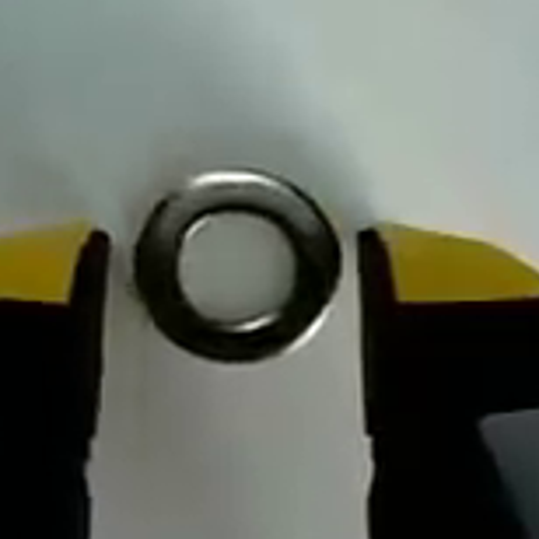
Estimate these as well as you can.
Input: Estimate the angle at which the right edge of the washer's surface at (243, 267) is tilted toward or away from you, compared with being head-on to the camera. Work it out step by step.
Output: Normal (right, down, forward): [0.05, 0.13, -0.99]
Result: Away by 1°
